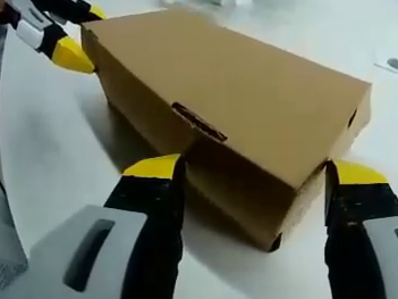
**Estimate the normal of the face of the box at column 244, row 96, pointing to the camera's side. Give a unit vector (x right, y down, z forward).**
(-0.08, -0.60, -0.79)

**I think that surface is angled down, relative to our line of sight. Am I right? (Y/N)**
N

